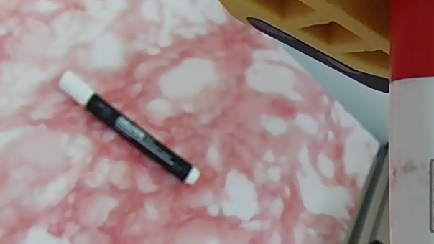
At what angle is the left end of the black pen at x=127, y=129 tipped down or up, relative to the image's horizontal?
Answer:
Up by 37 deg
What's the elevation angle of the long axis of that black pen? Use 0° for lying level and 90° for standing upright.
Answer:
0 deg
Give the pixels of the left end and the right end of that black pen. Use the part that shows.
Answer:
x=61, y=77 and x=197, y=181
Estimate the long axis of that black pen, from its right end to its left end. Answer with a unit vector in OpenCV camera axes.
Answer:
(-0.81, -0.58, -0.07)
